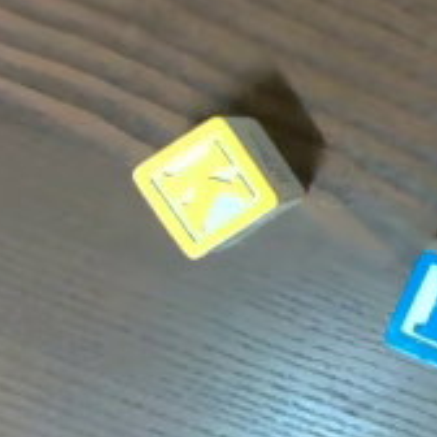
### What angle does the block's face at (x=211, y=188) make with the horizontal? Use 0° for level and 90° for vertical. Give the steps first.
Normal (right, down, forward): [-0.33, 0.08, -0.94]
Up: [-0.33, 0.09, -0.94]
Result: 1°

